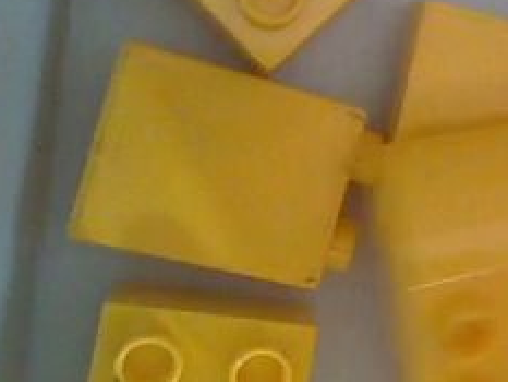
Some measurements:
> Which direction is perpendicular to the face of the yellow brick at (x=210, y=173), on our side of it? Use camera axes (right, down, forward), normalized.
x=0.05, y=0.08, z=-1.00
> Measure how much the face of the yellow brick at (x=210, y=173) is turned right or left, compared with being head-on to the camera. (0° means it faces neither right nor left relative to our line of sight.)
0°
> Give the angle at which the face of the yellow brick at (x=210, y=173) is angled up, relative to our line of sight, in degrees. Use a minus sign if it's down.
-4
